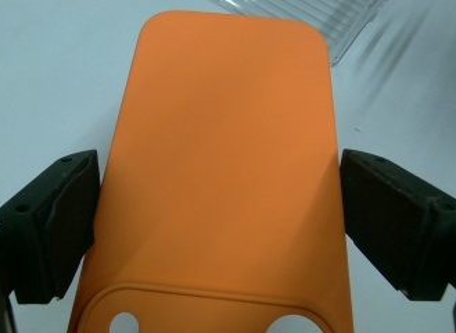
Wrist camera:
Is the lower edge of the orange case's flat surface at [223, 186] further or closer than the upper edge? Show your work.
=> Normal (right, down, forward): [0.12, -0.38, -0.92]
Result: Closer
